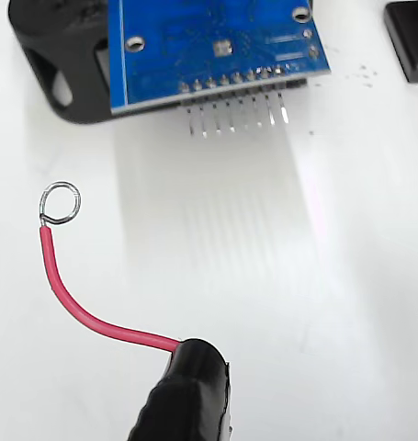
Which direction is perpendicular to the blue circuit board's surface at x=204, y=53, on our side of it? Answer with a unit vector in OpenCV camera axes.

(-0.09, -0.41, -0.91)

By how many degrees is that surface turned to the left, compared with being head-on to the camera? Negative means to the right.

7

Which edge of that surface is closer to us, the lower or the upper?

lower

